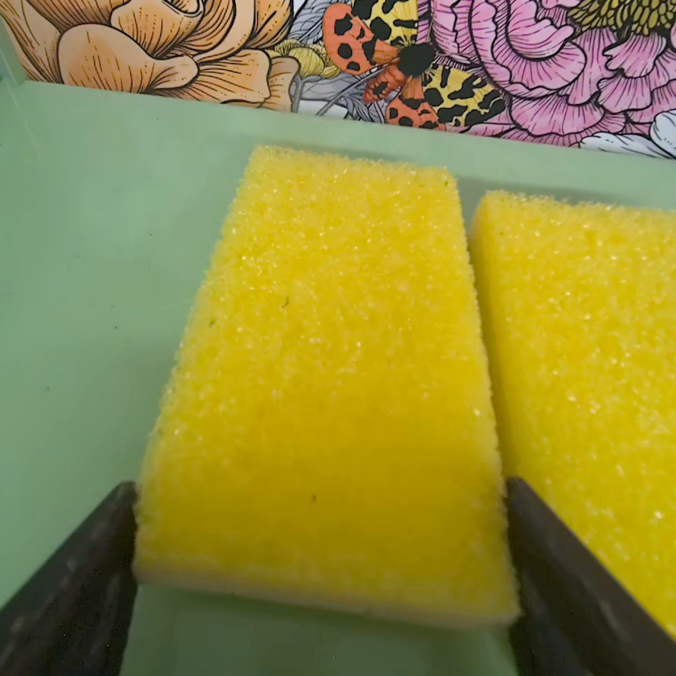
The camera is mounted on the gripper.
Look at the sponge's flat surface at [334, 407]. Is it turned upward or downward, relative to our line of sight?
Up.

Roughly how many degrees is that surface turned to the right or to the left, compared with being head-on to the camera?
Right by 7°.

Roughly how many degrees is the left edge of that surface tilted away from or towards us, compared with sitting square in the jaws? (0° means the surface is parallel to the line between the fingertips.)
Towards by 5°.

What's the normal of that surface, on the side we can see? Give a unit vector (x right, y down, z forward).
x=0.12, y=-0.55, z=-0.82

